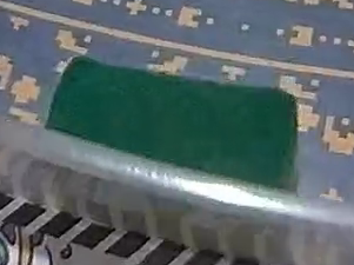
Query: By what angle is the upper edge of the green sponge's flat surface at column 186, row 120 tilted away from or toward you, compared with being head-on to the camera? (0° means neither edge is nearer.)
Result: 22 degrees away
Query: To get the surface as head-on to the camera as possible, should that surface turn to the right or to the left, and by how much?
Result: Turn it 6 degrees right
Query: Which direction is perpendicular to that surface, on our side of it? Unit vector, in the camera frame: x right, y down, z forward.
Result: (-0.10, -0.36, -0.93)
